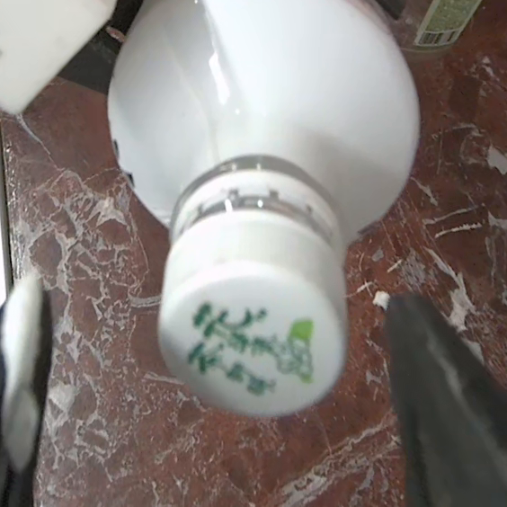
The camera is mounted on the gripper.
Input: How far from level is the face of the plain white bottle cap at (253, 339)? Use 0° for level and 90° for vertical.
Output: 50°
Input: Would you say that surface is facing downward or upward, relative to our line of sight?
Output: Downward
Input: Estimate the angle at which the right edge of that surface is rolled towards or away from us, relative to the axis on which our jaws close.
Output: Towards us by 6°
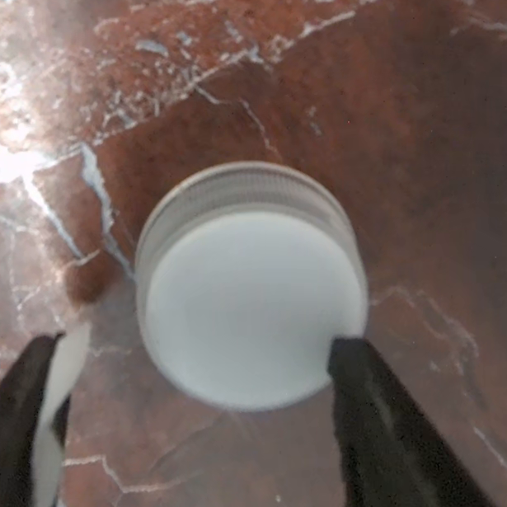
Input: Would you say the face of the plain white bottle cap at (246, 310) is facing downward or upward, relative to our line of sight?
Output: Downward
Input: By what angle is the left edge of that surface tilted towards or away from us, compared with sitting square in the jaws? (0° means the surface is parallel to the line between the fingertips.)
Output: Away from us by 1°
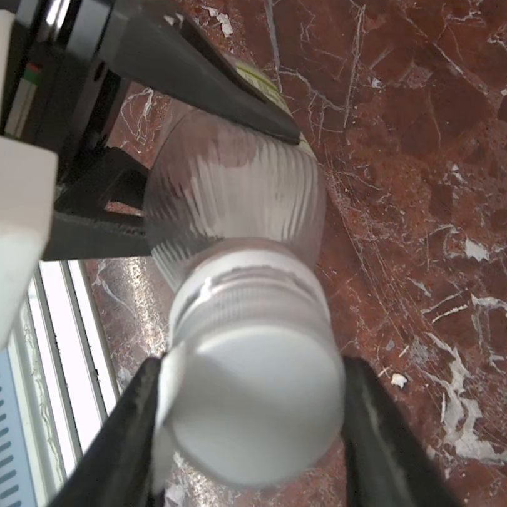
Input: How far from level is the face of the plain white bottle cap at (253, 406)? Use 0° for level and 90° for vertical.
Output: 31°
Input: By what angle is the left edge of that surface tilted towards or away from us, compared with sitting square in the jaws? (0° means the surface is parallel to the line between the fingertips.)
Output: Towards us by 5°
